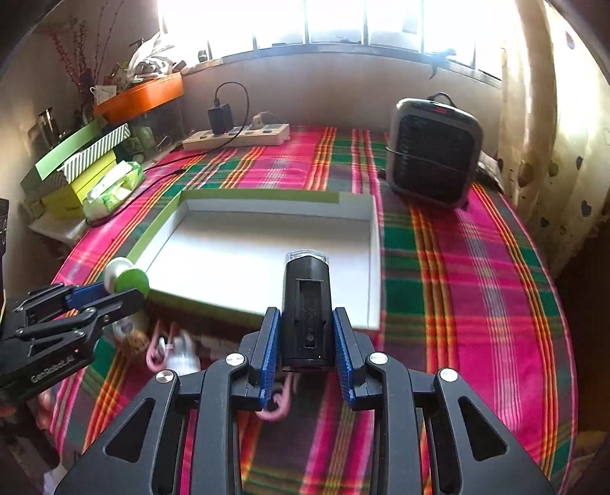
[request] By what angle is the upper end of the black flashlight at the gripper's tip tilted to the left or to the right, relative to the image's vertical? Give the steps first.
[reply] Ends: upper (x=305, y=251); lower (x=307, y=370)
Result: left by 1 deg
